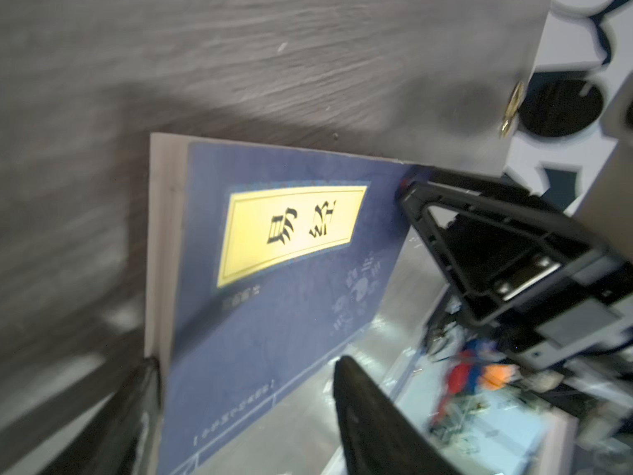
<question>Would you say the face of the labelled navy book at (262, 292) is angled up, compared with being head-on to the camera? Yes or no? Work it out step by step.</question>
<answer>Normal (right, down, forward): (0.80, 0.36, -0.49)
Result: no</answer>
